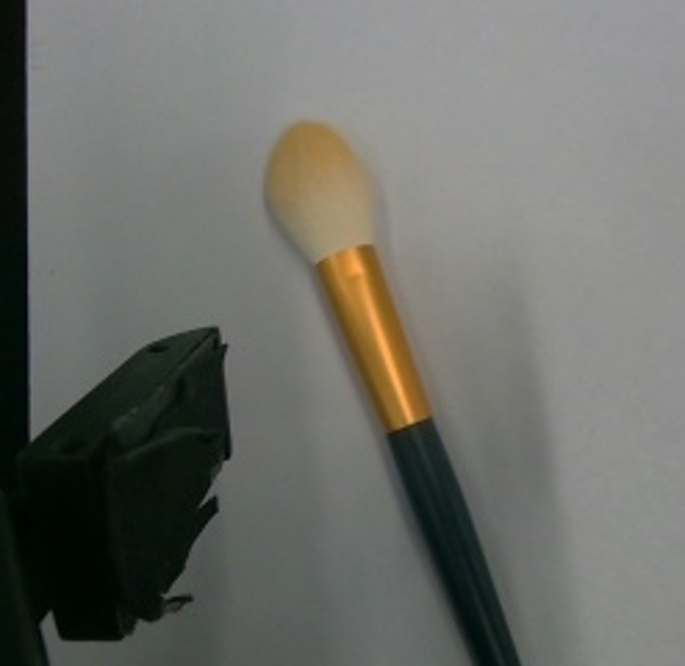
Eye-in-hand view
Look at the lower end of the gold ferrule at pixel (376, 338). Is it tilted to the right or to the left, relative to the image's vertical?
right

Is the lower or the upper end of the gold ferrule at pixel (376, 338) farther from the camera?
upper

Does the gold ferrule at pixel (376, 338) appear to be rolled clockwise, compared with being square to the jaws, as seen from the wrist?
nope

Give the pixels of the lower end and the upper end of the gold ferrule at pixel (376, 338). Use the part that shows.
(409, 425) and (342, 250)

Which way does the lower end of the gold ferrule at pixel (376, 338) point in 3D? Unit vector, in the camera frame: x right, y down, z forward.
x=0.34, y=0.92, z=-0.18

